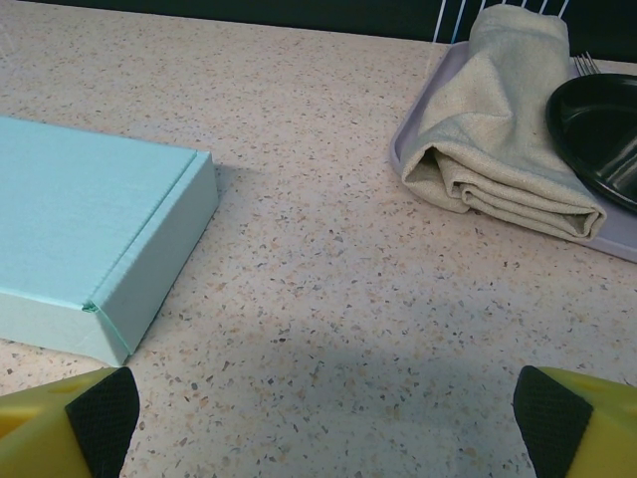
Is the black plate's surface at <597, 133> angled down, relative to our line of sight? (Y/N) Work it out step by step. Normal (right, down, forward): [0.06, -0.50, -0.86]
Result: N
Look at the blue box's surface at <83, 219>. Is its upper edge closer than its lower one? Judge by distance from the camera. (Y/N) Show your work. Normal (right, down, forward): [0.04, -0.64, -0.76]
Result: N
